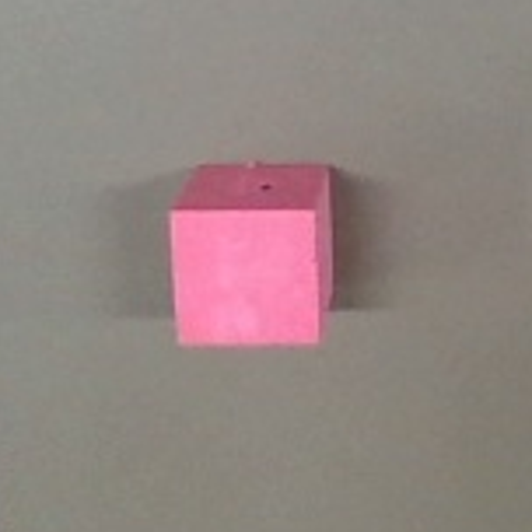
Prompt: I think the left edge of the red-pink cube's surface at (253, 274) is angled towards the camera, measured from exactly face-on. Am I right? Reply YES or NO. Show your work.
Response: Normal (right, down, forward): x=-0.14, y=0.36, z=-0.92
Result: NO

